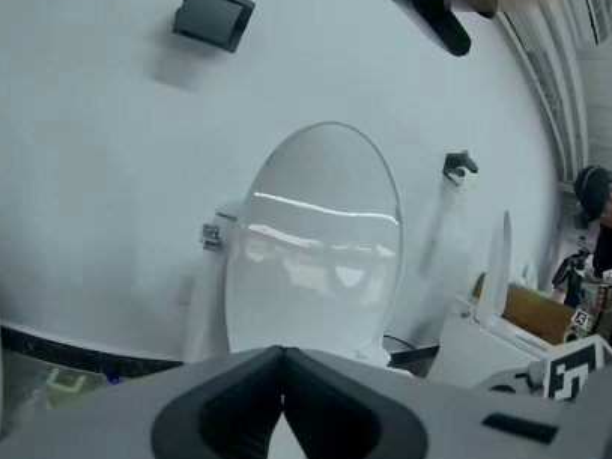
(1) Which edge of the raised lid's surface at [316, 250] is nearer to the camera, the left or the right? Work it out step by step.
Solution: Normal (right, down, forward): x=0.51, y=0.01, z=-0.86
Result: The left edge
